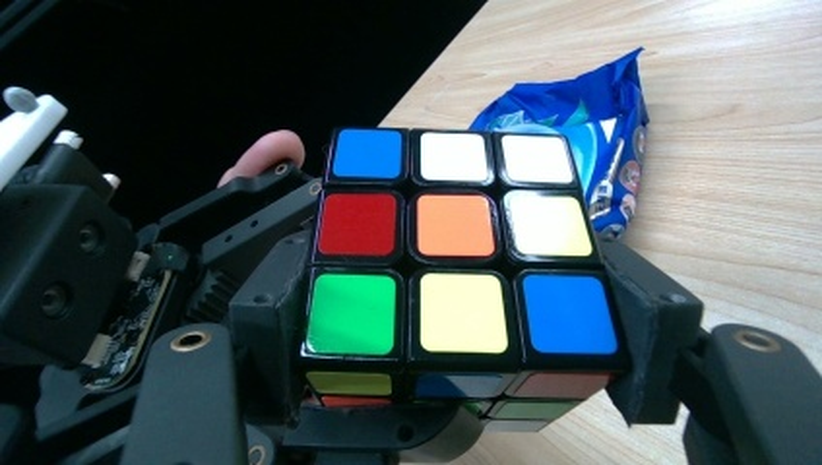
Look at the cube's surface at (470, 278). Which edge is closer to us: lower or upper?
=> Lower
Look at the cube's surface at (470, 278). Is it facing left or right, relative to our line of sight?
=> Right
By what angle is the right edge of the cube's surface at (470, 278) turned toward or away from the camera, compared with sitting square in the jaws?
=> 5 degrees away
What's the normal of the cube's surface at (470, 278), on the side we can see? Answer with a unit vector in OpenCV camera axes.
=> [0.10, -0.55, -0.83]
